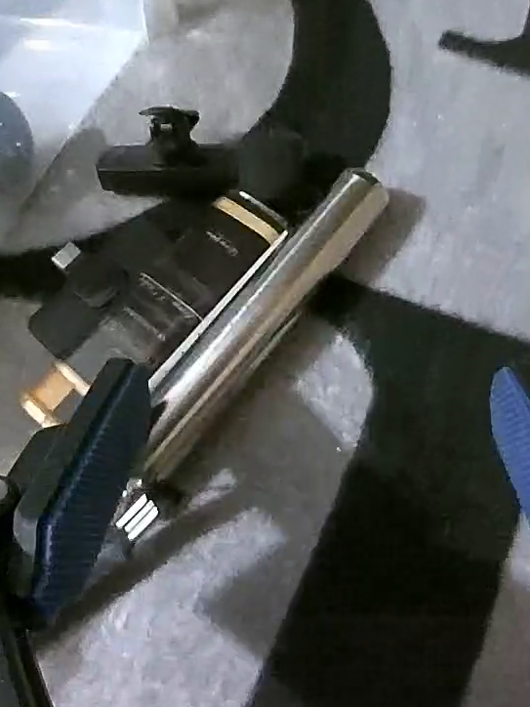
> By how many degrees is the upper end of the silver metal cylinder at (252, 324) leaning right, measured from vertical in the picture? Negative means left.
39
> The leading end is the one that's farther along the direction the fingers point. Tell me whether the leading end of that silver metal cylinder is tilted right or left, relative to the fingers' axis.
Right
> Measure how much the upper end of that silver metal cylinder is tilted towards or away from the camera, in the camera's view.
20° away from the camera
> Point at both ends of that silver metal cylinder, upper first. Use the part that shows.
(372, 176) and (132, 471)
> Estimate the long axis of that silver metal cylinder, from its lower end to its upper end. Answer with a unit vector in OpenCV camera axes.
(0.59, -0.75, 0.29)
